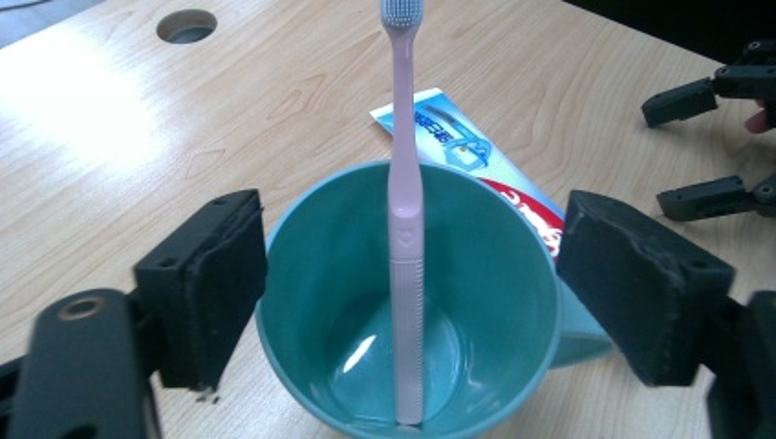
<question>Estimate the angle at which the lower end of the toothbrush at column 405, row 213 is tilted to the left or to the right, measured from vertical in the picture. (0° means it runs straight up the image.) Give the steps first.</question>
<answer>Ends: lower column 408, row 423; upper column 403, row 0
Result: 1° right.</answer>
